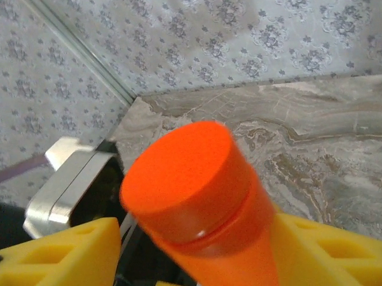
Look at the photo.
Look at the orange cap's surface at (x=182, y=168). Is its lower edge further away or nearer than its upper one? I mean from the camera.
nearer

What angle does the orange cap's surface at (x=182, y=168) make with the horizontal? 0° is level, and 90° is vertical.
15 degrees

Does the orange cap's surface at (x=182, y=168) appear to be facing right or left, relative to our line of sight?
left

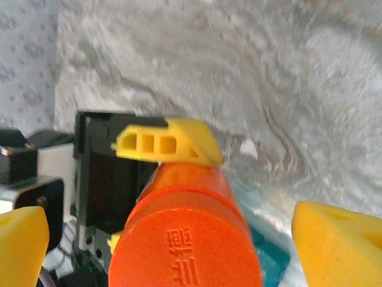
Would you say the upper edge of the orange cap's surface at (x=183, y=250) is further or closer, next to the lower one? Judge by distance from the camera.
closer

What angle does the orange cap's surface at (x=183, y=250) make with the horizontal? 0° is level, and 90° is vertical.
44 degrees

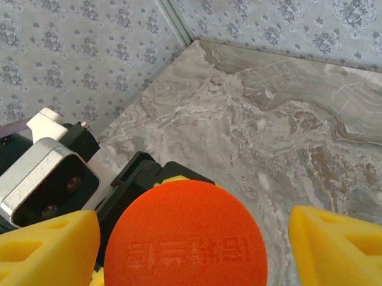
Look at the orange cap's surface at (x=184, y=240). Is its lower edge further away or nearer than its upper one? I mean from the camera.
nearer

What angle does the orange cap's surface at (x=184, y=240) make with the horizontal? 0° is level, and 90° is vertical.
26 degrees

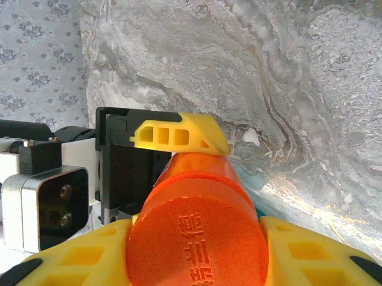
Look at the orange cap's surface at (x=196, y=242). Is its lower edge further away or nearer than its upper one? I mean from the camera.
further away

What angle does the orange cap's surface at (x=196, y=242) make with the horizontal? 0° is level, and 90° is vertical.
48 degrees

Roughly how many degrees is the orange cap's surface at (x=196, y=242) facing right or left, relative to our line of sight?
0 degrees

